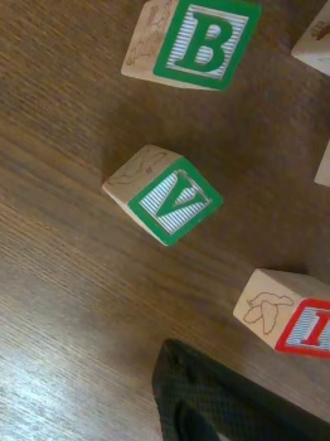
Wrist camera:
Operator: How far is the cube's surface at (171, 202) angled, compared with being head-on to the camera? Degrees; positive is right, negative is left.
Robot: 27
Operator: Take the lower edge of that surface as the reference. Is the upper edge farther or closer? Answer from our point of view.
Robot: Closer.
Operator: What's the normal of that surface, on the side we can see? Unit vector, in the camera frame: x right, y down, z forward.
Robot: (0.42, 0.34, -0.84)
